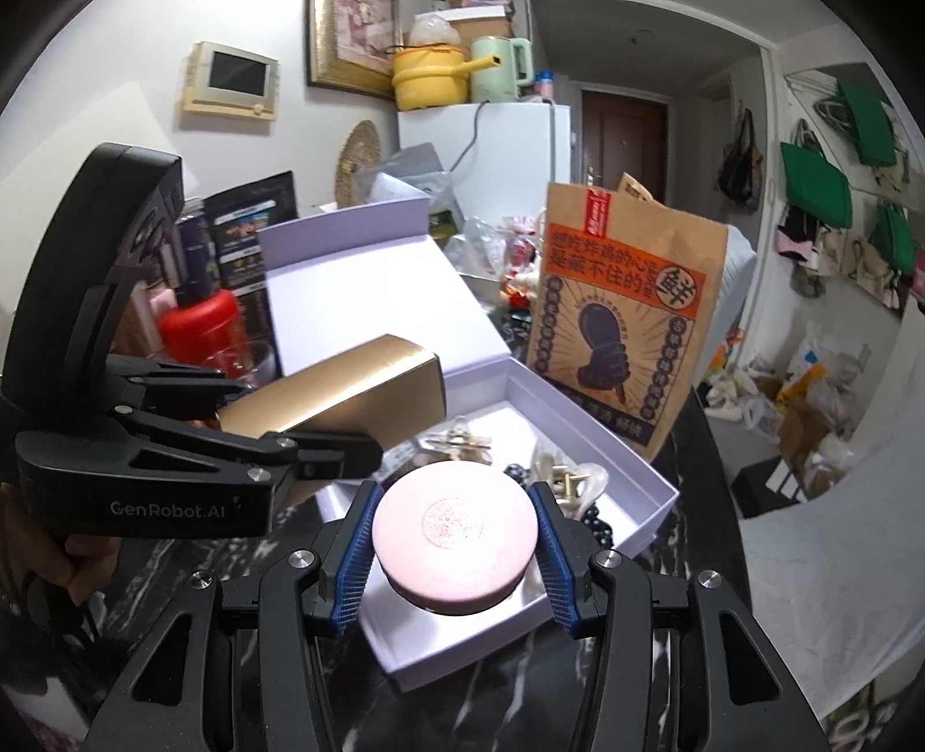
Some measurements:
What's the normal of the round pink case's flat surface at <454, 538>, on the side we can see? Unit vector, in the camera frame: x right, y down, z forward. (-0.04, -0.78, -0.62)
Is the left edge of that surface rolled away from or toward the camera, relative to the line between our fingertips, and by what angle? 3 degrees away.
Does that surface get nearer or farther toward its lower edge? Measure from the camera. Nearer.
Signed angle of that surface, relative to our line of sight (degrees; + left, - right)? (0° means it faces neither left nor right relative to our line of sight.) 3
